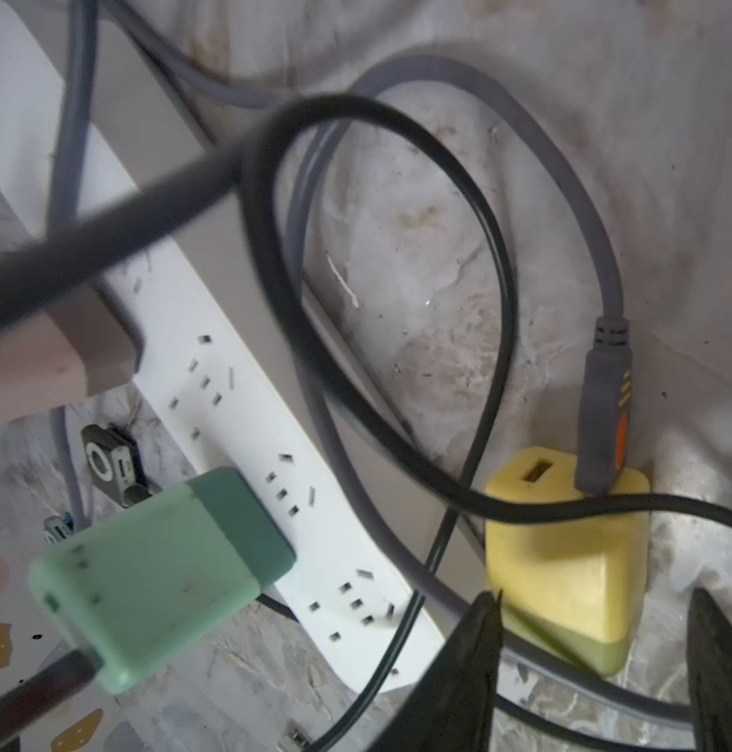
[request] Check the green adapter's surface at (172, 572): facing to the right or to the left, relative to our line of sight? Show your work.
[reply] Normal (right, down, forward): x=0.47, y=-0.49, z=-0.73
Result: To the right
